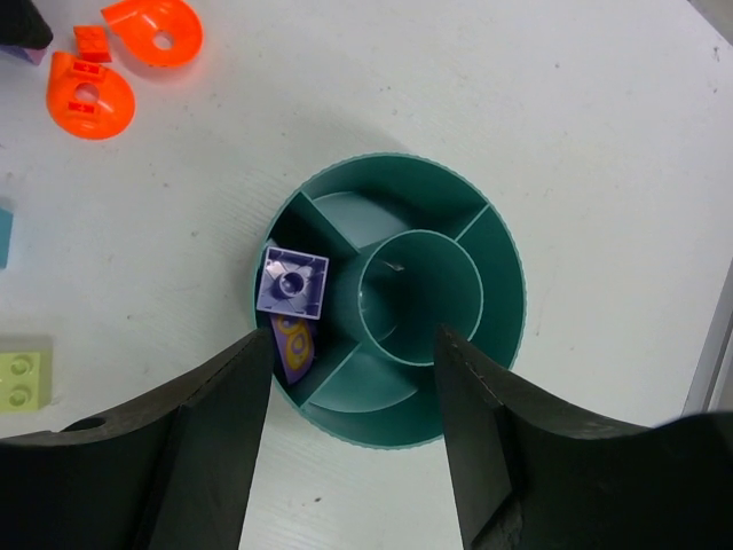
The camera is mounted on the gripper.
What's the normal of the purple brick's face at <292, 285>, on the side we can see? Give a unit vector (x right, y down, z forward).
x=0.43, y=0.02, z=-0.90
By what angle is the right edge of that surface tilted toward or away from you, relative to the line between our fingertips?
26° away
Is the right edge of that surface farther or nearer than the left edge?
Farther
